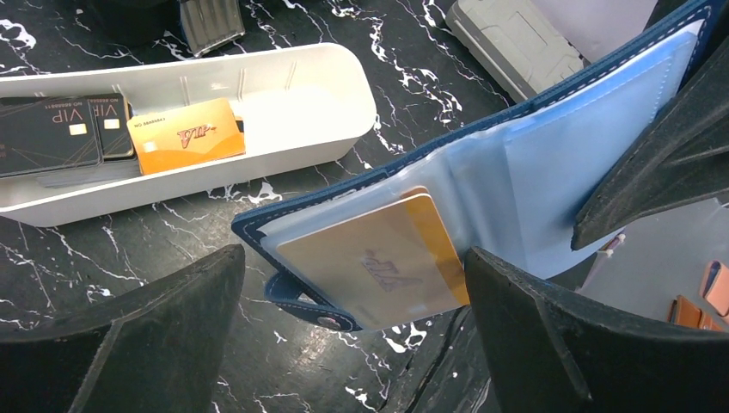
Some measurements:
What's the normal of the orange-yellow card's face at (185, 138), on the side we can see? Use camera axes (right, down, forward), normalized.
(0.34, -0.23, -0.91)
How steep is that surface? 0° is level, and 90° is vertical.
1°.
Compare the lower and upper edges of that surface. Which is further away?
The upper edge.
